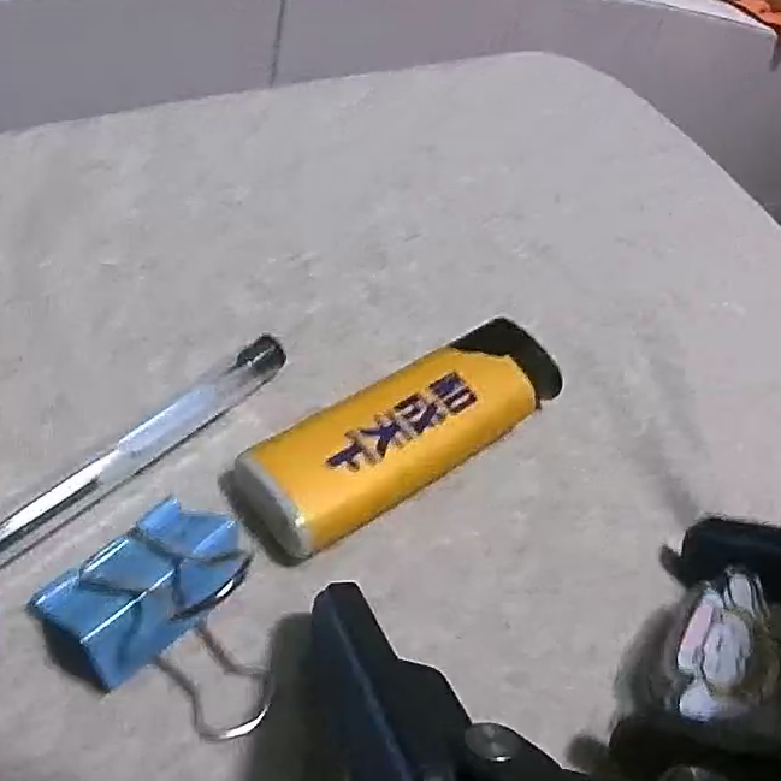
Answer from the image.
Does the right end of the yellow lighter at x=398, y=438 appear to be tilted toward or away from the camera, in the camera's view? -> away
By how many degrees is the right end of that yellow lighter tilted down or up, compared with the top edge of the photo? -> up by 34 deg
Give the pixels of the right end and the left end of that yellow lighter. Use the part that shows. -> x=542, y=339 and x=249, y=534
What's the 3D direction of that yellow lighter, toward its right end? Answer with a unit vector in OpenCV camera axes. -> (0.69, -0.42, 0.60)
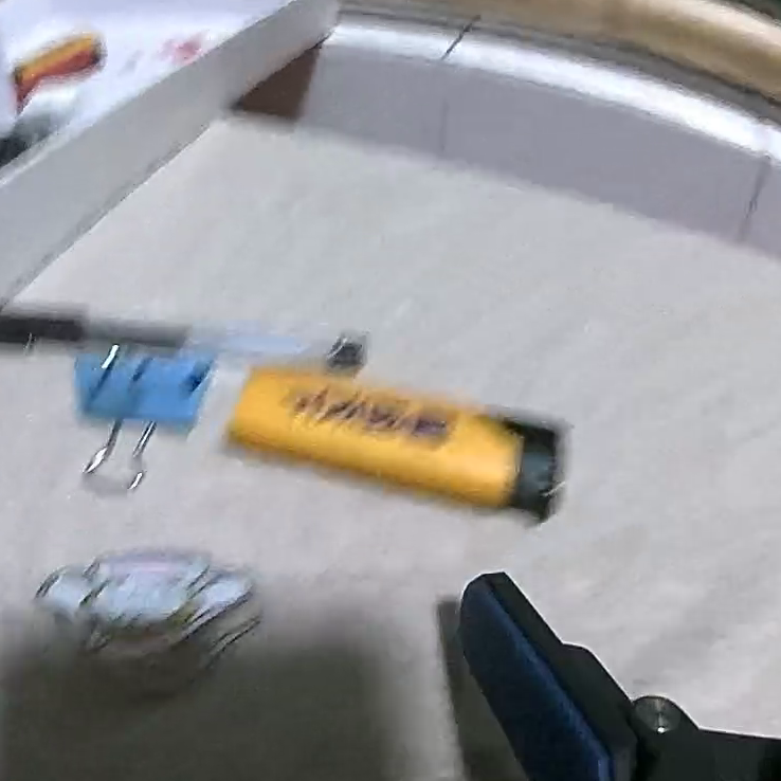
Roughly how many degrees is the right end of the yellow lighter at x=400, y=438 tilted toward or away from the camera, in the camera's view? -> toward by 5 deg
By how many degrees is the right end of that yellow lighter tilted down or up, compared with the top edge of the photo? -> down by 14 deg
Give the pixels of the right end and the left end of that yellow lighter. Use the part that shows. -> x=563, y=477 and x=235, y=398
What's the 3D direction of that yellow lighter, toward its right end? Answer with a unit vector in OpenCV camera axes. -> (0.97, 0.22, -0.12)
